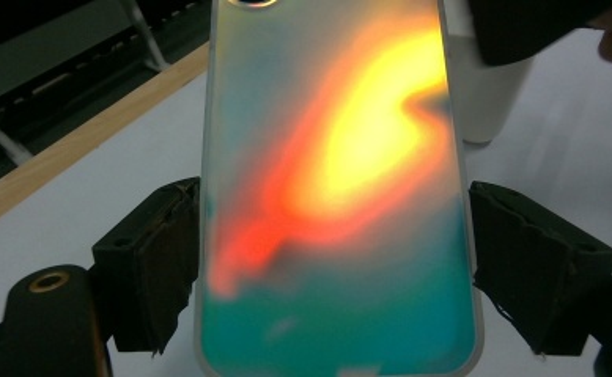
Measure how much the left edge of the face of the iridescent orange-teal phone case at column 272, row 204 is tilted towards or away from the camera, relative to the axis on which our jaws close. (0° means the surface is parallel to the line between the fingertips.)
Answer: Towards by 2 degrees
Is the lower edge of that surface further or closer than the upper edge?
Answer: Closer
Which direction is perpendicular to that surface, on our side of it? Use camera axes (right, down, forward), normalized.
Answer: (0.04, -0.19, -0.98)
